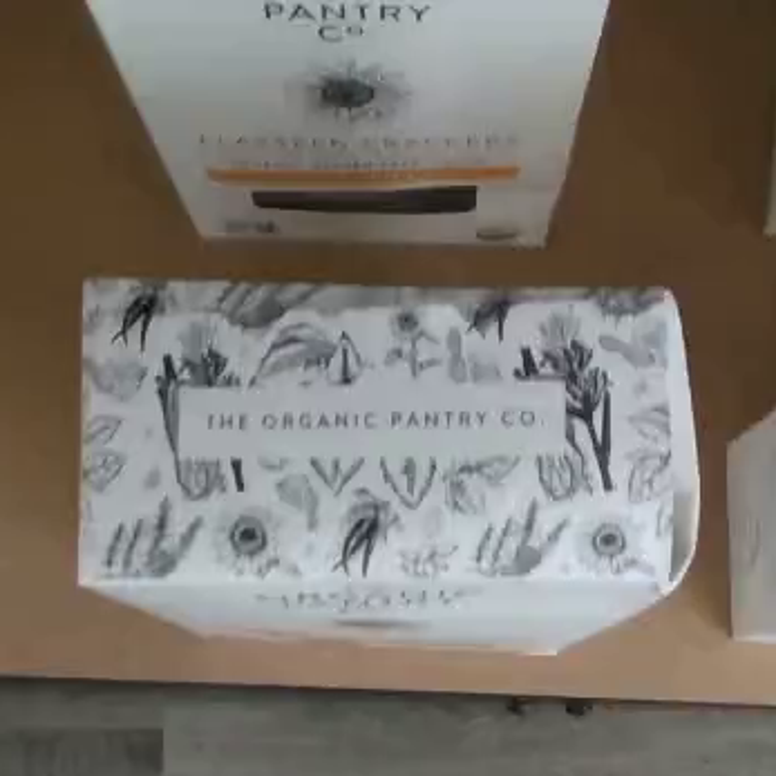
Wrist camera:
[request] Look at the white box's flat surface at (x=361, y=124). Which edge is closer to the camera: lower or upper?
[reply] The upper edge
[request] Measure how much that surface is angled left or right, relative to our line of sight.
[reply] 0 degrees
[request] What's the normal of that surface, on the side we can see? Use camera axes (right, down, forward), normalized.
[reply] x=0.00, y=0.97, z=-0.24
